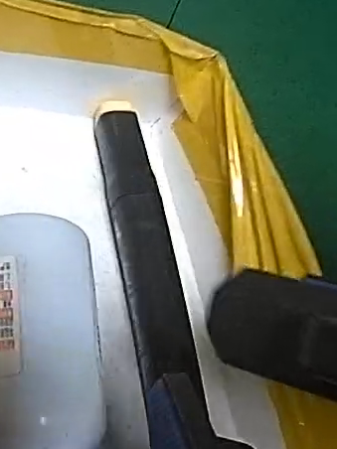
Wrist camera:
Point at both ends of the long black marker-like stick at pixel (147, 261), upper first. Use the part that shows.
(109, 110) and (181, 413)
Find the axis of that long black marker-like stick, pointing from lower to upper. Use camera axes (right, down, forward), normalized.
x=-0.24, y=-0.88, z=0.41
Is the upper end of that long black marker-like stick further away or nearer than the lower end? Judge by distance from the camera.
Further away
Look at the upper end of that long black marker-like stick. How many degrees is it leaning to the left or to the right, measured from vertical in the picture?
To the left by 14°
